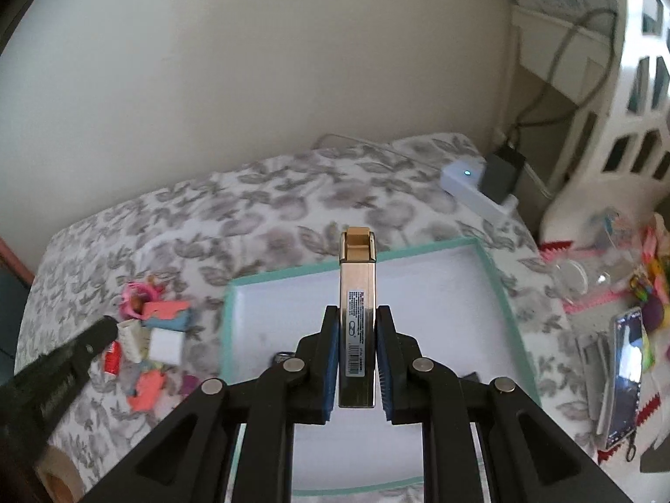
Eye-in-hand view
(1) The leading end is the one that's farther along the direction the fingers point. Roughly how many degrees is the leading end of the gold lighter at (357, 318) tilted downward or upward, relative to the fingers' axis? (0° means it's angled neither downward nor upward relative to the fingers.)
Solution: up by 62 deg
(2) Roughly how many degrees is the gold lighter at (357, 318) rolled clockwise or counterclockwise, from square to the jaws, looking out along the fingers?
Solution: 0 deg
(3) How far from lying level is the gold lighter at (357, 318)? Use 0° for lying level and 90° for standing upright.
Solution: 23 deg
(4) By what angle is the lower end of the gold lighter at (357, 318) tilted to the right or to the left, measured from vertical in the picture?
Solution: 0 deg
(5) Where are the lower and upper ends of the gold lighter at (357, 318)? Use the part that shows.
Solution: (357, 407) and (357, 227)
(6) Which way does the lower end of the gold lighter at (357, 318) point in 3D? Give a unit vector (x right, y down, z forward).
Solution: [-0.01, 0.98, -0.19]
